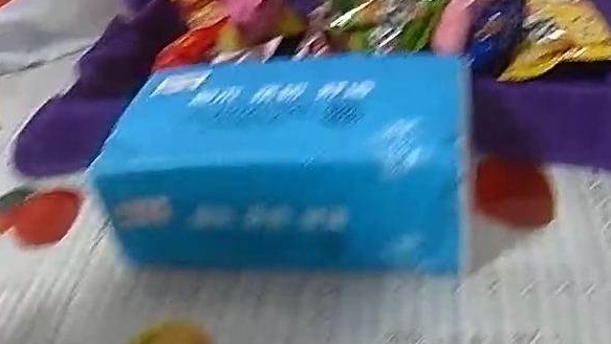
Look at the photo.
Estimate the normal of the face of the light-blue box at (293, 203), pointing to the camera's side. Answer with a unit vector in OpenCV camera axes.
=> x=-0.21, y=0.54, z=-0.82
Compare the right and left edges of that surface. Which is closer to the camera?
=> The right edge
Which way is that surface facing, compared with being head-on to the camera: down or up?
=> Down
